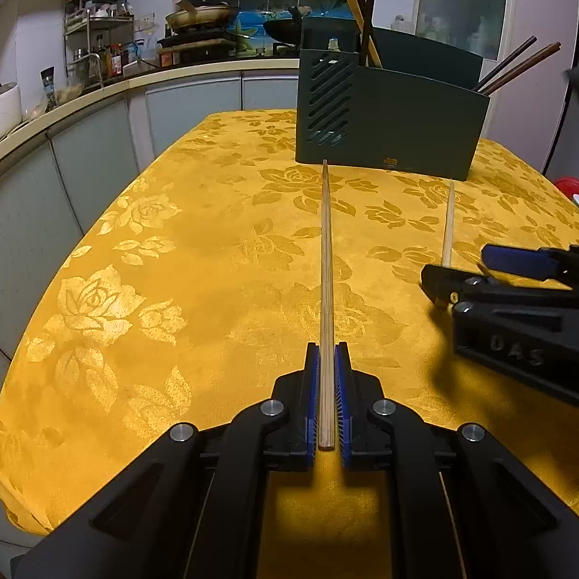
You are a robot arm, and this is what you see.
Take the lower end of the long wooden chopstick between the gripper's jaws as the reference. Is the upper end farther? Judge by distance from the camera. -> Yes.
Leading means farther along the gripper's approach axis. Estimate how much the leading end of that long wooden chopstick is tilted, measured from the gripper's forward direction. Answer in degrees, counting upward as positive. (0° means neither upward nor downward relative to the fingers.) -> 28
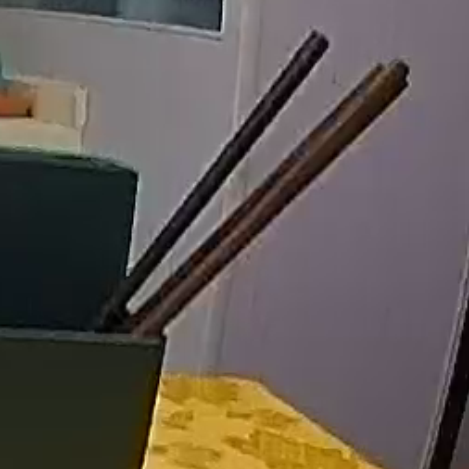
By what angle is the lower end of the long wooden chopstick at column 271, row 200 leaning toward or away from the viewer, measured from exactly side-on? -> Toward the viewer by 6 degrees.
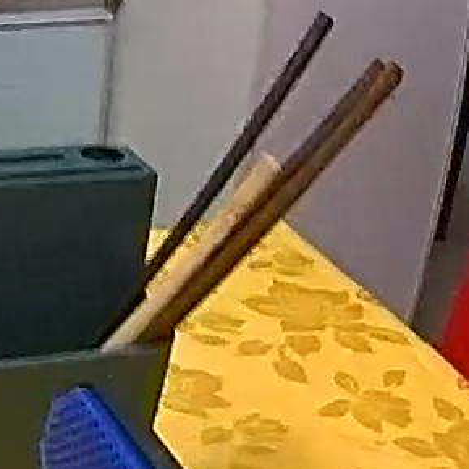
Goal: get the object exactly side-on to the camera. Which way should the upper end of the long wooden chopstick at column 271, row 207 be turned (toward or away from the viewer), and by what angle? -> Turn it away from the viewer by 7 degrees.
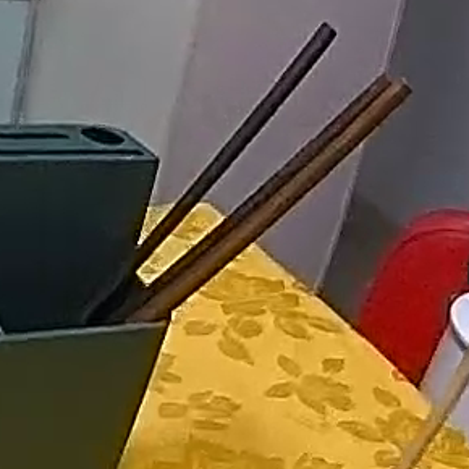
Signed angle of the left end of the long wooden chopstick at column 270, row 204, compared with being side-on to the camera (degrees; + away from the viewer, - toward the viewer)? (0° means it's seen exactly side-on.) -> 2
